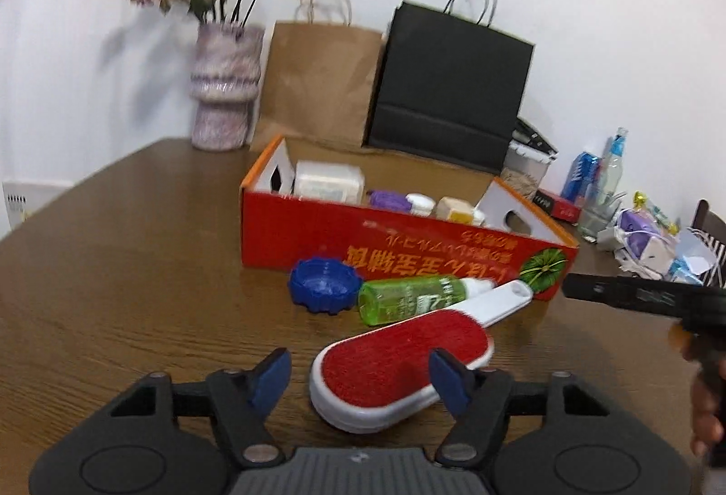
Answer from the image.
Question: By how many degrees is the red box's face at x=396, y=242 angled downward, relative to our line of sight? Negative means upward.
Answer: 31

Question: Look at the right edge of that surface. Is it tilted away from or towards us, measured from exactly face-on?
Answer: Away from us.

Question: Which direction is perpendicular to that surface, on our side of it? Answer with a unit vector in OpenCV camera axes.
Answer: [0.09, 0.52, -0.85]

